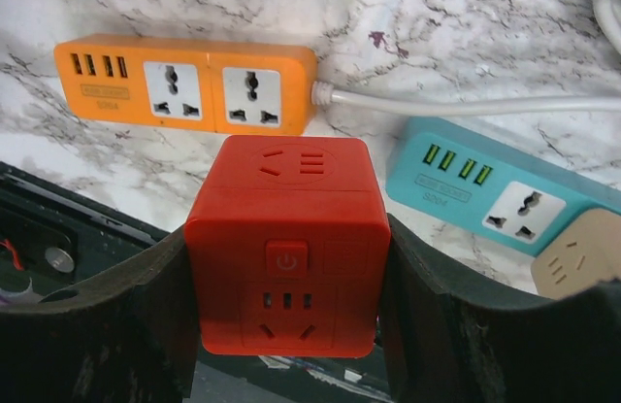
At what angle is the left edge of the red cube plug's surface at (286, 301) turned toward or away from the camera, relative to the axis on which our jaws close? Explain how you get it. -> Normal (right, down, forward): x=-0.01, y=0.47, z=-0.88
Line between the fingertips: x=1.00, y=-0.01, z=-0.02
Result: 0 degrees
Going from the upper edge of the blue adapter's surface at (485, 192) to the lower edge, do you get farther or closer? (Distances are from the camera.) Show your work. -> Normal (right, down, forward): x=-0.21, y=0.53, z=-0.83
Result: farther
